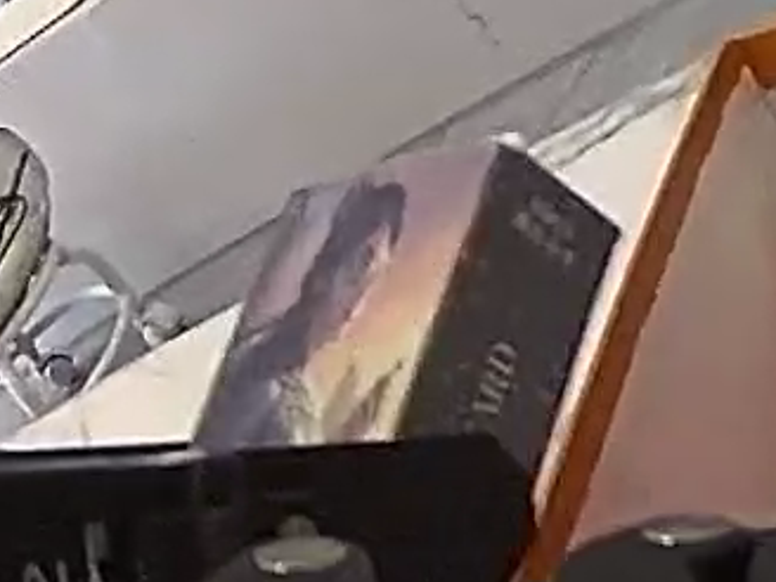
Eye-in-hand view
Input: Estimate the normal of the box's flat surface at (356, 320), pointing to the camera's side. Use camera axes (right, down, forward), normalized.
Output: [-0.74, -0.49, -0.45]
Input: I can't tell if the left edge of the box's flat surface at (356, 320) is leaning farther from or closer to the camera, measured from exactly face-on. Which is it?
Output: Farther
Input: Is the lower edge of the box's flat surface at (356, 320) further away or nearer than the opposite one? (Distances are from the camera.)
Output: Nearer
